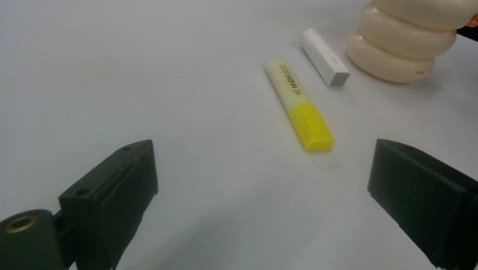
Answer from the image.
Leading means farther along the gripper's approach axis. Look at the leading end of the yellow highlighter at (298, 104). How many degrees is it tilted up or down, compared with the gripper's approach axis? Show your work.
Ends: upper (272, 58); lower (323, 151)
Axis, lower to upper (right, down, forward): (-0.21, -0.75, 0.63)
Fingers: (0.00, -0.30, 0.95)
Result: up by 32°
